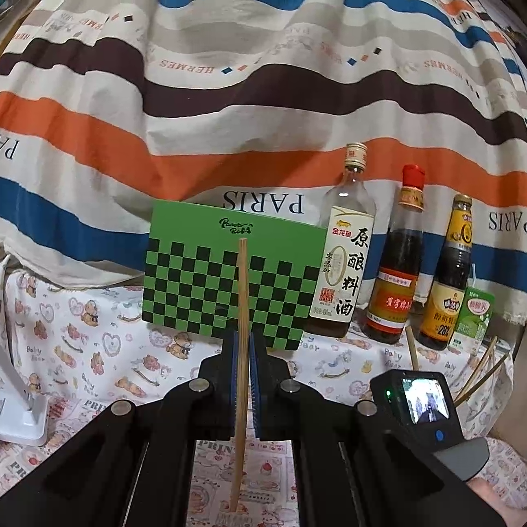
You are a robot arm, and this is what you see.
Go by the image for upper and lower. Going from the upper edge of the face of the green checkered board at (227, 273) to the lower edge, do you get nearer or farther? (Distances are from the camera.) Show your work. Normal (right, down, forward): [0.04, 0.17, -0.99]
Result: Farther
